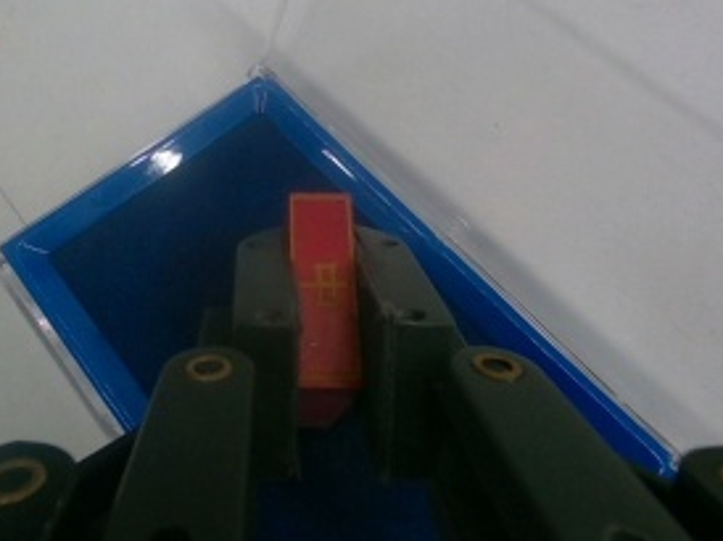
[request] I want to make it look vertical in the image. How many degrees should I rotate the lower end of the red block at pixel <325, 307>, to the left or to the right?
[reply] Turn it to the left by 4 deg.
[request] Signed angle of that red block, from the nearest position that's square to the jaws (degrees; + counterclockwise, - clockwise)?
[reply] 2
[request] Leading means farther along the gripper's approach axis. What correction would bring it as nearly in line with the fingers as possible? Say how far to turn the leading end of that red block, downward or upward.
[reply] Turn it downward by 47 deg.
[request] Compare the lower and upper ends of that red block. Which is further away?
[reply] The upper end.
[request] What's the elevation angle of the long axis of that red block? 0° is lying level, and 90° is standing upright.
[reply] 1 deg.
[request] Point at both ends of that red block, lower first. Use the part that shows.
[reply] <333, 426> and <318, 193>
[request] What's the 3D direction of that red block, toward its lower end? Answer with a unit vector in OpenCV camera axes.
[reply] (0.08, 0.92, -0.38)
